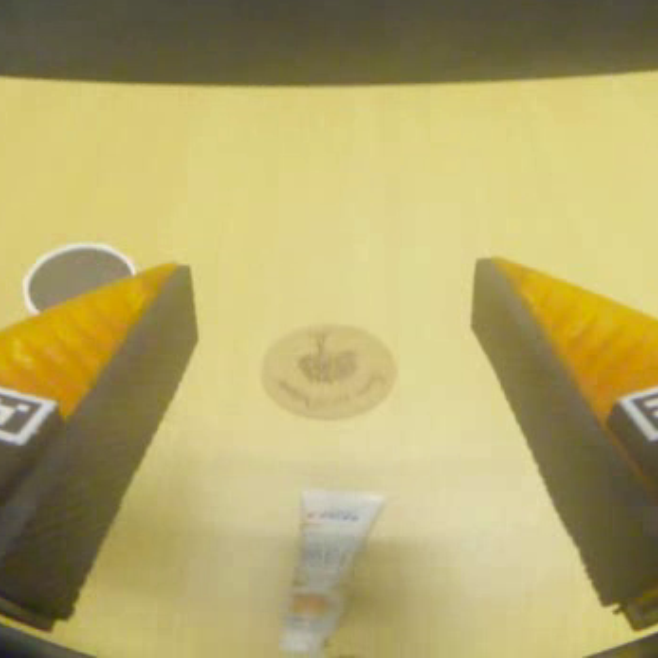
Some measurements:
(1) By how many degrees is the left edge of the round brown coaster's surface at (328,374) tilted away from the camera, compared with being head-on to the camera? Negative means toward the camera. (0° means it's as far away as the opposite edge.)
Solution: 3
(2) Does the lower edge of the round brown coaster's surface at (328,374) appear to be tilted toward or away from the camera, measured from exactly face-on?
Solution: toward
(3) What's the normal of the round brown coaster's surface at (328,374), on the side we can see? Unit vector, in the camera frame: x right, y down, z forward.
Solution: (-0.05, -0.43, -0.90)
